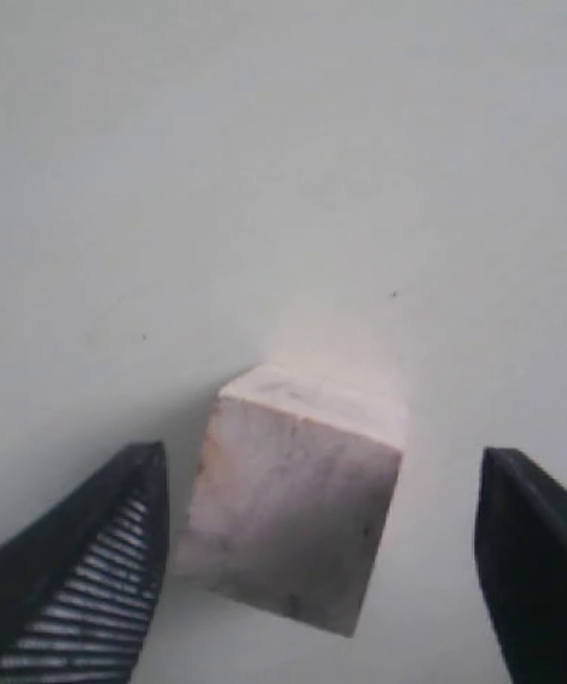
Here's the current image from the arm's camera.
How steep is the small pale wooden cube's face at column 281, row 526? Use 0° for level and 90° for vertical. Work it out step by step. Normal (right, down, forward): [-0.17, 0.09, -0.98]
Up: [-0.19, 0.12, -0.97]
Result: 2°
